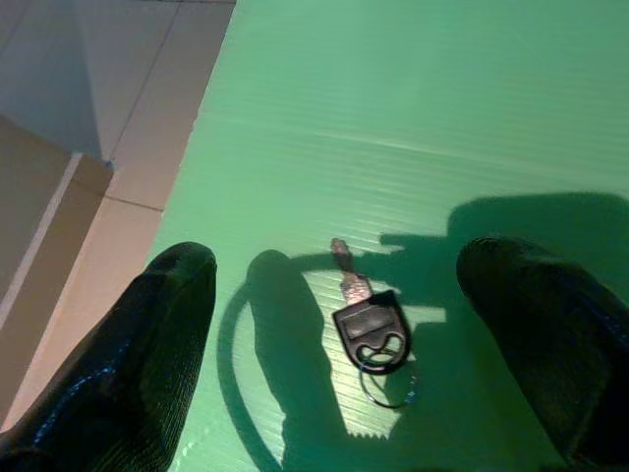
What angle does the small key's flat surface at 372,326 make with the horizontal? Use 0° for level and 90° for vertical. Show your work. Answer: Normal (right, down, forward): [-0.21, -0.30, -0.93]
Up: [-0.24, -0.27, -0.93]
Result: 2°
